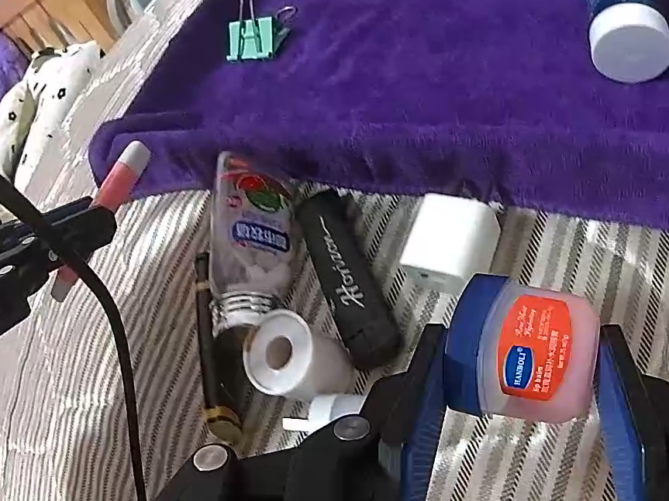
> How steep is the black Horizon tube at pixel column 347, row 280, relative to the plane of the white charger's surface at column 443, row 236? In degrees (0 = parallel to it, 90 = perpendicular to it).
0°.
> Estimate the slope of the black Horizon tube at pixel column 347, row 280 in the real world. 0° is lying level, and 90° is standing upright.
1°.
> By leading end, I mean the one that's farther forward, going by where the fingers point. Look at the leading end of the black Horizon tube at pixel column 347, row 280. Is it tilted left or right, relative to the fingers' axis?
Left.
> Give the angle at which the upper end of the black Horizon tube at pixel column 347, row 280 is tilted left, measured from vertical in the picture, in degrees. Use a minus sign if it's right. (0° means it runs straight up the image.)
21
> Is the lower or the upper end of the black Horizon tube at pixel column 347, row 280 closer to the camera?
Lower.
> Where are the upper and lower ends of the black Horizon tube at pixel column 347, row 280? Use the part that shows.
column 315, row 192 and column 383, row 366
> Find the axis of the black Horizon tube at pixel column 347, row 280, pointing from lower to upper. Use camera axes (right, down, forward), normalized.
x=-0.29, y=-0.77, z=0.57
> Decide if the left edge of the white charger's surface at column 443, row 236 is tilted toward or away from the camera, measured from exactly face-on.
Away.
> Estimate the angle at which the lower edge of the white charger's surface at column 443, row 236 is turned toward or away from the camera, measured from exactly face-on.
27° toward.
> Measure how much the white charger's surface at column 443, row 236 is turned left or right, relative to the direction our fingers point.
11° left.
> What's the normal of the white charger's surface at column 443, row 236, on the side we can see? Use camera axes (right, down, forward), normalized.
x=-0.48, y=-0.41, z=-0.78
